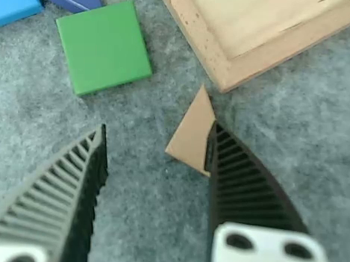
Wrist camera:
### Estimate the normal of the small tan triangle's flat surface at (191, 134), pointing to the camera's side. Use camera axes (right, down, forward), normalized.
[0.05, -0.03, -1.00]

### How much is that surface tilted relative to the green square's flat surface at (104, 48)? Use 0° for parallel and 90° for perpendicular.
6°

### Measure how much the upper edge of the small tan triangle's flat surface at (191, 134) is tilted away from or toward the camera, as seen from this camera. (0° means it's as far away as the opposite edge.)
Away by 1°

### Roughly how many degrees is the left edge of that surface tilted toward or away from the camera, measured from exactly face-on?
Toward by 5°

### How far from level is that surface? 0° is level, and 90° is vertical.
2°

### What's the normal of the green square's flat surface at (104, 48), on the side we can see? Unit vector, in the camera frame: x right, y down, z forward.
[0.13, 0.03, -0.99]

